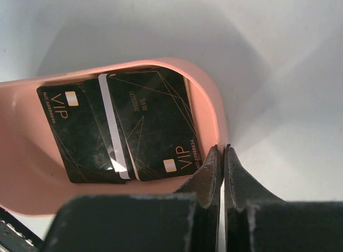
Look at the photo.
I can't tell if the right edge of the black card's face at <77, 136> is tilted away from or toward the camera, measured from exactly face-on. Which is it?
toward the camera
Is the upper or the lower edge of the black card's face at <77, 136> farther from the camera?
the lower edge
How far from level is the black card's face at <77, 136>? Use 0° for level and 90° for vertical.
4°
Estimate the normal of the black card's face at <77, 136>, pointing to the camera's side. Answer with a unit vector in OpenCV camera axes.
[-0.34, 0.31, -0.89]
